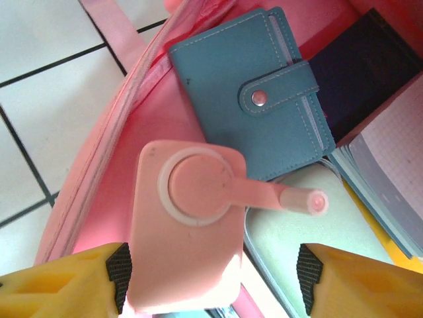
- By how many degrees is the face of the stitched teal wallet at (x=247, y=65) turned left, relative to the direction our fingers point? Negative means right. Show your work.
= Normal (right, down, forward): [0.05, 0.01, -1.00]
Fingers: [0.00, -0.44, 0.90]
Result: -3
